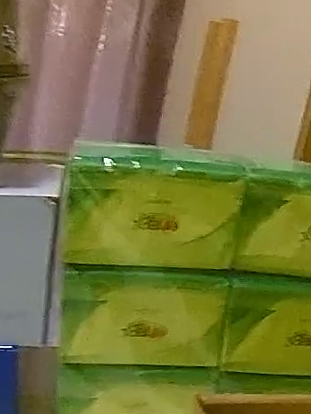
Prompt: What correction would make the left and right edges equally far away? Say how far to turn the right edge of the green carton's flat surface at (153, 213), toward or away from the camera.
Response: Turn it 5 degrees toward the camera.

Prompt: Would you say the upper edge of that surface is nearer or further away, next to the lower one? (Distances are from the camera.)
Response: Nearer.

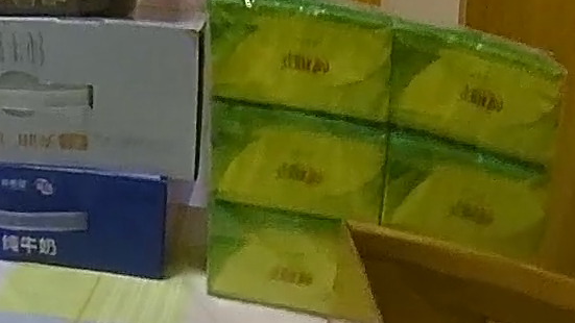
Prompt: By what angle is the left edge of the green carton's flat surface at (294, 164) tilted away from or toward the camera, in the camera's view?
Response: 0 degrees.

